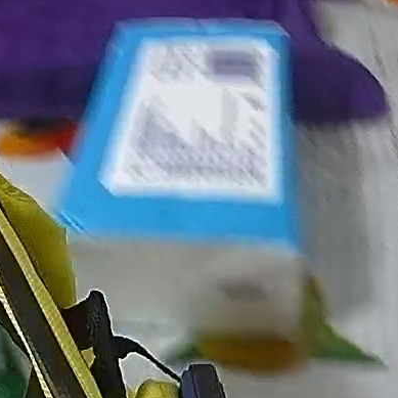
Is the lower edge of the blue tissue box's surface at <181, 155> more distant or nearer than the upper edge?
Nearer
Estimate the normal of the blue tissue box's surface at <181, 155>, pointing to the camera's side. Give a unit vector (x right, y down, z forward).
[-0.03, -0.73, -0.69]
